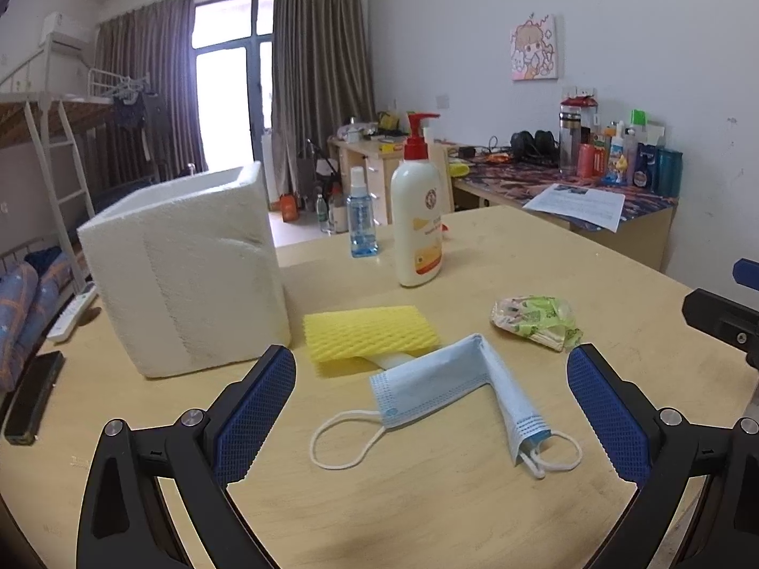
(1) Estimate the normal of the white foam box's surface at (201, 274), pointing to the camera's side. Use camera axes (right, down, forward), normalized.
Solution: (0.34, 0.44, -0.83)
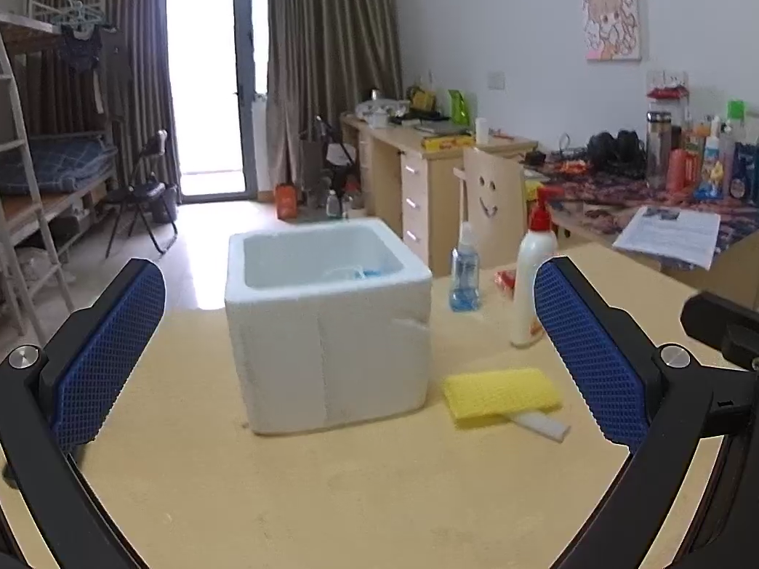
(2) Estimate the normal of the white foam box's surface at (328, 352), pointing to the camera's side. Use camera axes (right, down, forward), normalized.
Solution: (0.30, 0.43, -0.85)
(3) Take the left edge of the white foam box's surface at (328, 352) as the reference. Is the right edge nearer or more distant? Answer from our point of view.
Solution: more distant
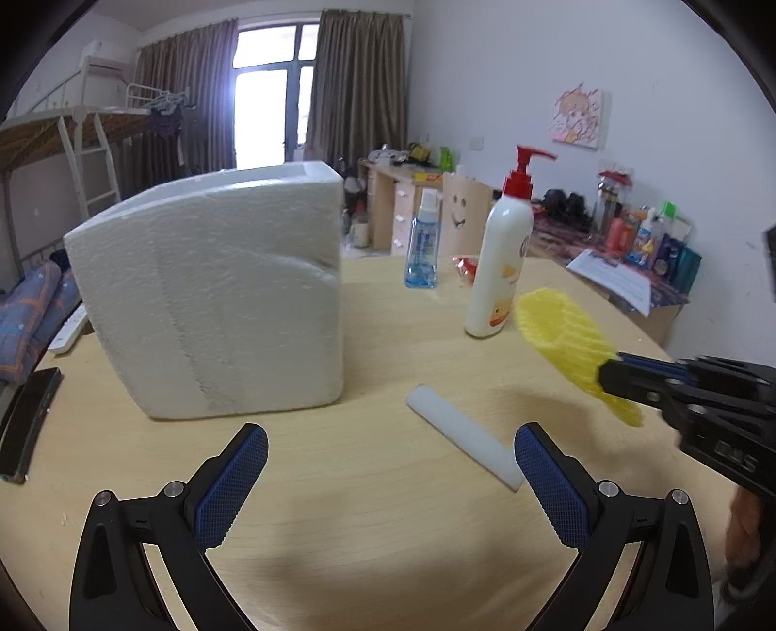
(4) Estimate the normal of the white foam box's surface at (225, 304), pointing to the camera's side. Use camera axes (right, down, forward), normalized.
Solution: (0.28, 0.54, -0.79)
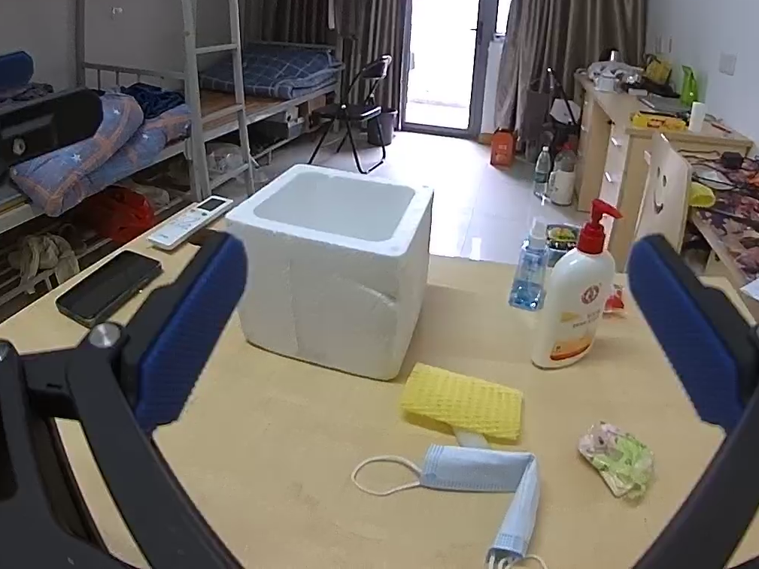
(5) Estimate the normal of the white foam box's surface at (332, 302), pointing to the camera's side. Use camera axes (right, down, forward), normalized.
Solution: (-0.26, 0.54, -0.80)
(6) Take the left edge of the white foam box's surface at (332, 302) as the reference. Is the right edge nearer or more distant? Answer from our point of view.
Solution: nearer
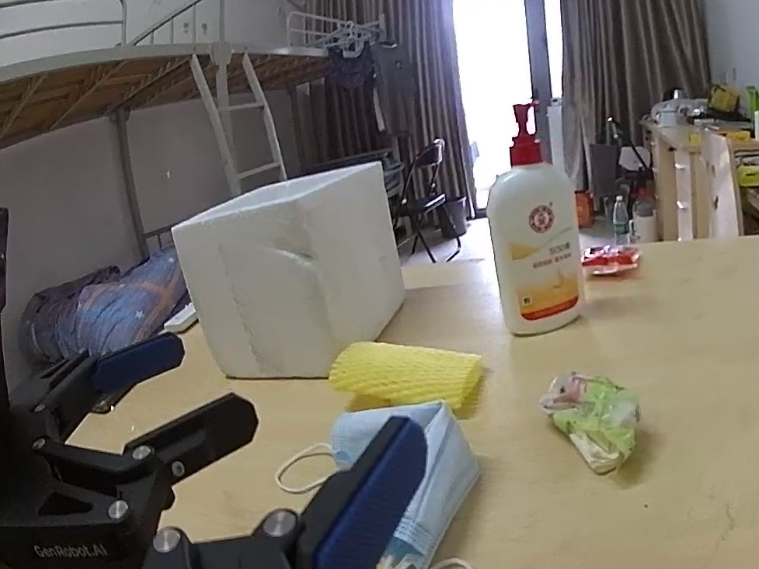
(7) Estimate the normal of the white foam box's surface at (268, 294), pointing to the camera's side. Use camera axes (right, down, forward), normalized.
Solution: (-0.37, 0.39, -0.84)
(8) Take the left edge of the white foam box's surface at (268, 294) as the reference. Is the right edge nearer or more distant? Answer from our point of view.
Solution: nearer
